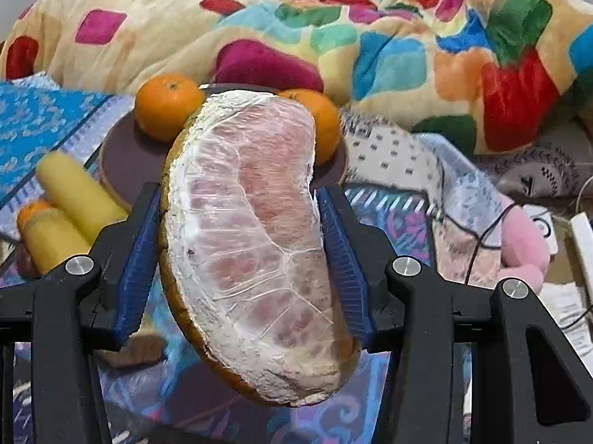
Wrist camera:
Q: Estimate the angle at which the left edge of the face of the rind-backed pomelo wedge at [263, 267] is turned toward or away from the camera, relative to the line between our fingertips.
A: 10 degrees toward.
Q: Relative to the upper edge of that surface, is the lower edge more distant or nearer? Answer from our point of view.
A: Nearer.
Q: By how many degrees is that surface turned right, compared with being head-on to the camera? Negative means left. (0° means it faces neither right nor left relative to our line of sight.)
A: 15
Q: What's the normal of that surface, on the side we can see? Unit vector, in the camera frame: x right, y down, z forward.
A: x=0.30, y=-0.44, z=-0.84
